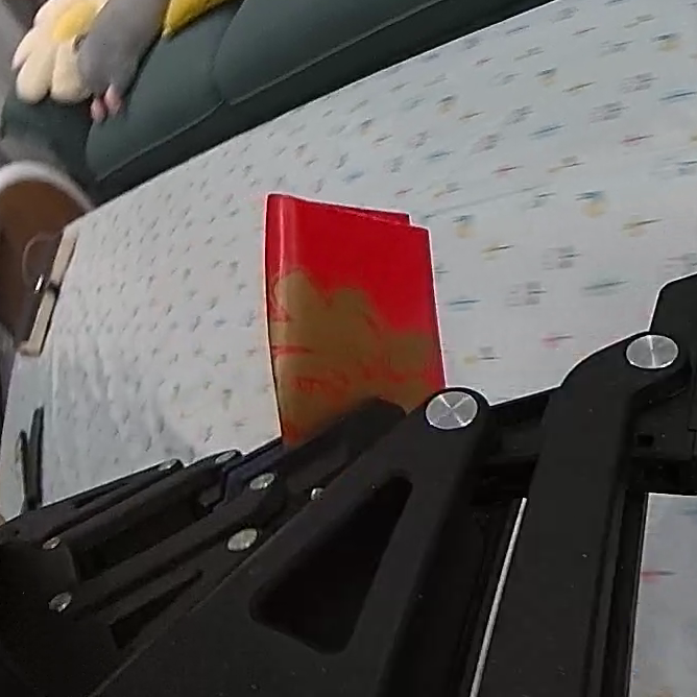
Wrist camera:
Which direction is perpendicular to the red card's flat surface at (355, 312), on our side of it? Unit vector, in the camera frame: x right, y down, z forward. [0.47, 0.08, -0.88]
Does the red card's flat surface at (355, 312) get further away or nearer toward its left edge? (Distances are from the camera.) Nearer
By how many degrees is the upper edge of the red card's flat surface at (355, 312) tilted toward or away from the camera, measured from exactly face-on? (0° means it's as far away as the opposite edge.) Toward the camera by 2°
